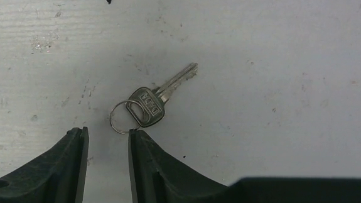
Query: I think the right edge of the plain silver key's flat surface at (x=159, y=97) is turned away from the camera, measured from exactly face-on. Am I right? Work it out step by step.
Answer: Normal (right, down, forward): (0.32, 0.13, -0.94)
Result: Yes.
